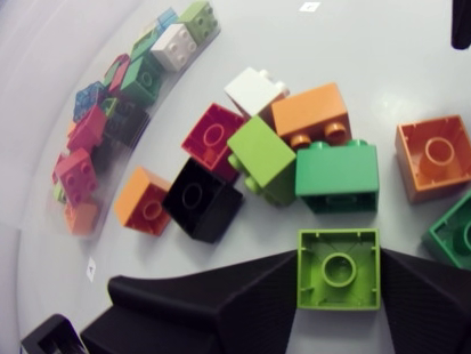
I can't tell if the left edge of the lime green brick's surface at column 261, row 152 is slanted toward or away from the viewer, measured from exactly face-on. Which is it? away
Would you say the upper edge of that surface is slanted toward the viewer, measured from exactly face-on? no
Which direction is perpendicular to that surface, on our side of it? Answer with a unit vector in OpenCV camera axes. x=-0.46, y=-0.35, z=-0.81
